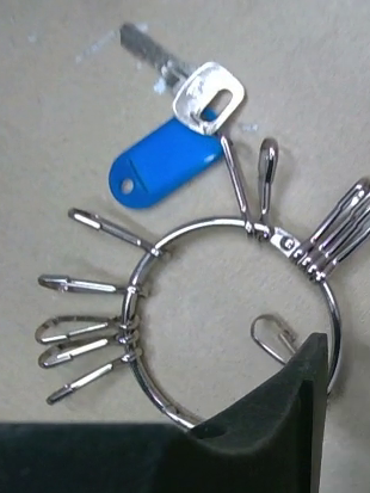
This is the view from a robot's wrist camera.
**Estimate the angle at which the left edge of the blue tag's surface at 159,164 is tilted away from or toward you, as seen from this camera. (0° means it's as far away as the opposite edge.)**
Away from me by 30 degrees

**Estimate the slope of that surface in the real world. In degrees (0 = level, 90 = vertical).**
2 degrees

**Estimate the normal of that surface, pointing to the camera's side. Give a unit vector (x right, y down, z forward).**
x=-0.46, y=-0.01, z=-0.89

